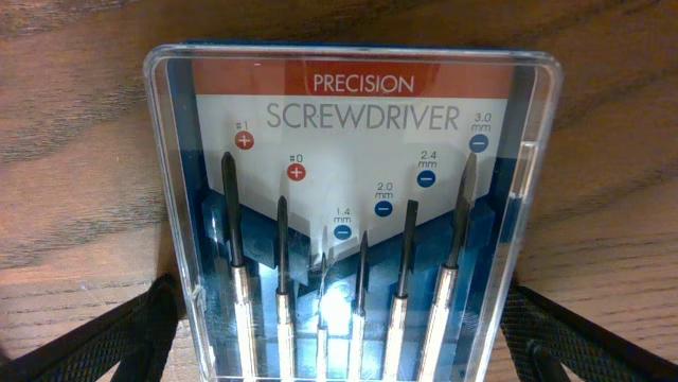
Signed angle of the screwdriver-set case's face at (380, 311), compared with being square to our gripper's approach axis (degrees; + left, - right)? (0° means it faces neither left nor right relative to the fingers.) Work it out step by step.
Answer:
Normal (right, down, forward): x=0.00, y=0.33, z=-0.94
Fingers: x=0.00, y=-0.42, z=0.91
Result: 0
